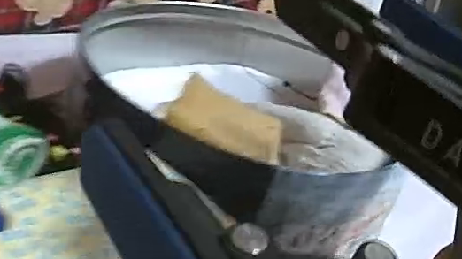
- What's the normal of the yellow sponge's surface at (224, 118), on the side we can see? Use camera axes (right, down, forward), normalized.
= [0.33, -0.80, -0.50]
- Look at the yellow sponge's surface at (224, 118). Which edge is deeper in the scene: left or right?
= right
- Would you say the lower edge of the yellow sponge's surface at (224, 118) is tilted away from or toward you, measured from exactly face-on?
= toward
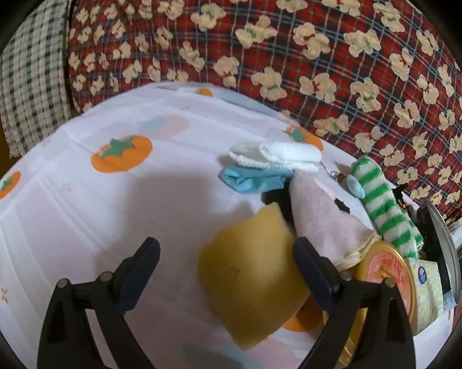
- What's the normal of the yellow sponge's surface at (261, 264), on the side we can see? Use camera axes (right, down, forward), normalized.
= [0.16, -0.67, -0.72]
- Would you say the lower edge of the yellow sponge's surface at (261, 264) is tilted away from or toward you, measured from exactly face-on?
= toward
